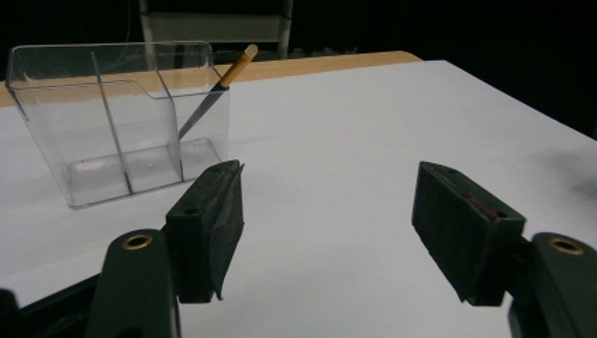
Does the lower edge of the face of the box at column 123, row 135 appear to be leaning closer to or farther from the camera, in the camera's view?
Farther
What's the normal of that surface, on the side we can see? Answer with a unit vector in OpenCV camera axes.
x=0.47, y=0.66, z=-0.59
